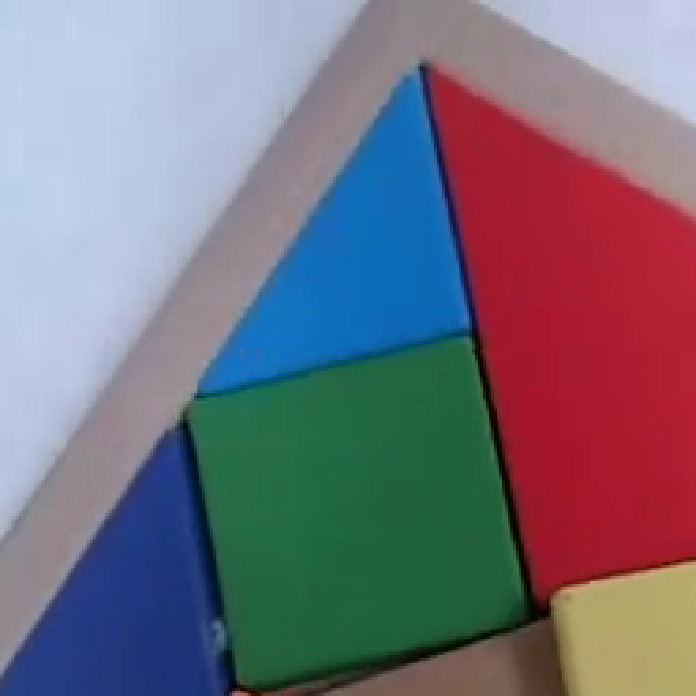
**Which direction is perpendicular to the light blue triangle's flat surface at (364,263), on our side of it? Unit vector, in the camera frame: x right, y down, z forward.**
x=-0.28, y=-0.30, z=-0.91

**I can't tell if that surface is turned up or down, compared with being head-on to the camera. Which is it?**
Up

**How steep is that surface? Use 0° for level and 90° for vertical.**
0°

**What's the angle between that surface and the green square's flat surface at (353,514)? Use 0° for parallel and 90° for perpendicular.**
1°

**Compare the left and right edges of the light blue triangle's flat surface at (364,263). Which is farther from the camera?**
Left

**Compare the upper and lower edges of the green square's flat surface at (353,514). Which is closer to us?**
Lower

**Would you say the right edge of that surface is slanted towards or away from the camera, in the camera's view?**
Towards

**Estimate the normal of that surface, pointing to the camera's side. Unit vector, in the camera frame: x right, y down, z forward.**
x=-0.27, y=-0.30, z=-0.92

